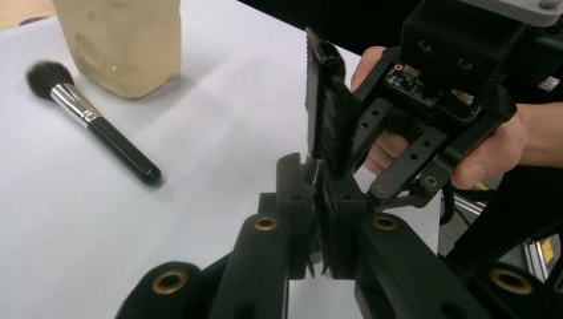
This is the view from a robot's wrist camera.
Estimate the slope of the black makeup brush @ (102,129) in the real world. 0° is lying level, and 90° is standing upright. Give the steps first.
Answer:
Ends: right (156,181); left (33,64)
Axis, left to right (right, down, forward): x=0.76, y=0.61, z=-0.23
Up: x=0.25, y=-0.63, z=-0.74
Result: 1°
